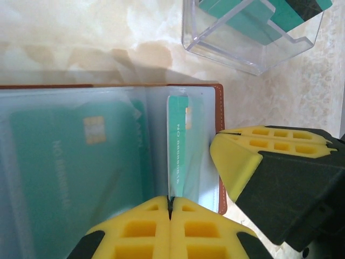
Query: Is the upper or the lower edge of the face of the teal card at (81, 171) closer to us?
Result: The upper edge
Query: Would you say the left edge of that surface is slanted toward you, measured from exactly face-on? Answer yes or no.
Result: Yes
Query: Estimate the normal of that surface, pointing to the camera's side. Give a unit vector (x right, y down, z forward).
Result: [0.71, 0.07, -0.70]
